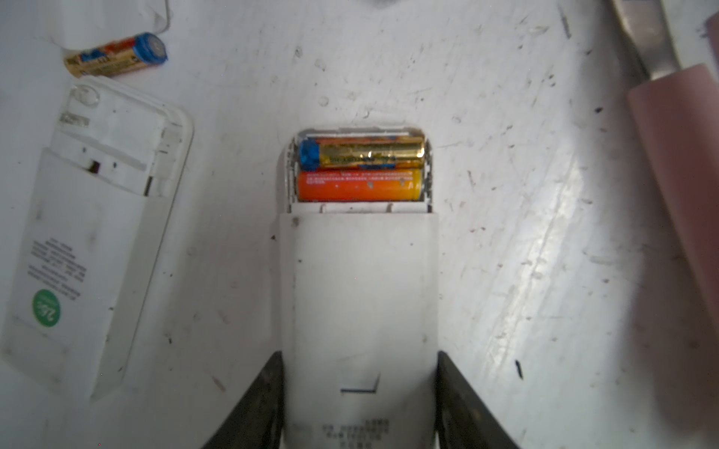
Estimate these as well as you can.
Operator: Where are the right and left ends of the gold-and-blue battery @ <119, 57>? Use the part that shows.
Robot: <164, 45> and <69, 71>
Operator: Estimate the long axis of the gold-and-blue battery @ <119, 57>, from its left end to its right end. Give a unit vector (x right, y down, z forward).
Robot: [0.98, -0.12, -0.15]
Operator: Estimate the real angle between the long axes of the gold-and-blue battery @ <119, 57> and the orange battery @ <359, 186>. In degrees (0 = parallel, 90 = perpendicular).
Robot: 8°.
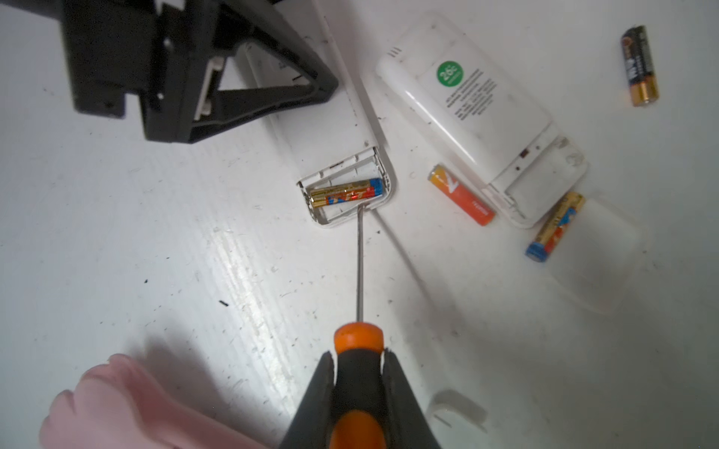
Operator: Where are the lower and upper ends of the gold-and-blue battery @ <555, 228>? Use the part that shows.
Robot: <534, 260> and <578, 193>
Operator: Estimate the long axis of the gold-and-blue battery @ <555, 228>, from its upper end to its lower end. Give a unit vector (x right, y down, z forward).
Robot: [-0.59, 0.80, -0.03]
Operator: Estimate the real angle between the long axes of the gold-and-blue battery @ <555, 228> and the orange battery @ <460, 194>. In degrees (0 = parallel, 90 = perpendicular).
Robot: 84°.
